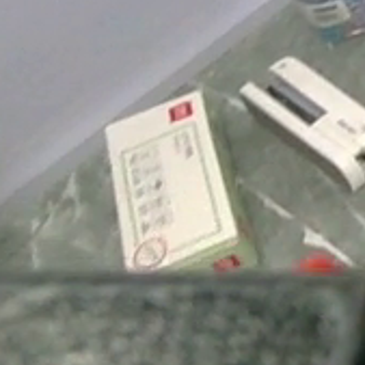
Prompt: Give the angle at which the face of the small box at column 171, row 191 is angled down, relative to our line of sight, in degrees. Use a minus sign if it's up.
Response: -36

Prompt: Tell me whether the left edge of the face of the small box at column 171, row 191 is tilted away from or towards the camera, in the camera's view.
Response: Away.

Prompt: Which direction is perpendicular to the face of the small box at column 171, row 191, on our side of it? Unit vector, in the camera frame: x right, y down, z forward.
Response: (-0.40, -0.55, -0.73)

